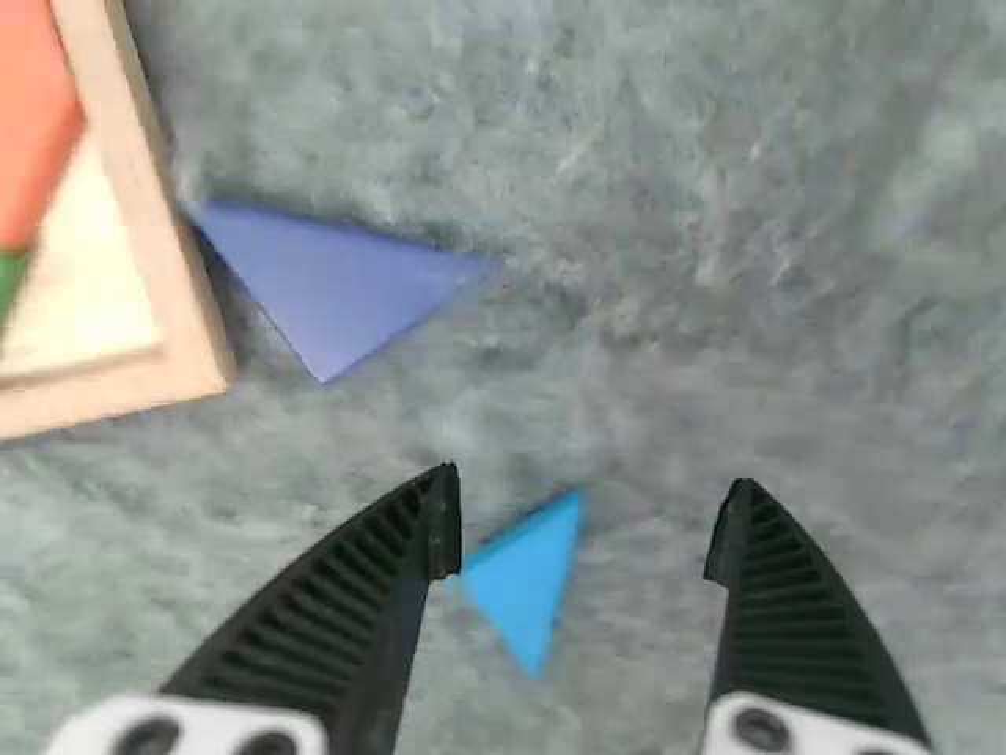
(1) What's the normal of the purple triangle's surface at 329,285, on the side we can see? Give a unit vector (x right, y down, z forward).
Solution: x=-0.01, y=0.23, z=-0.97
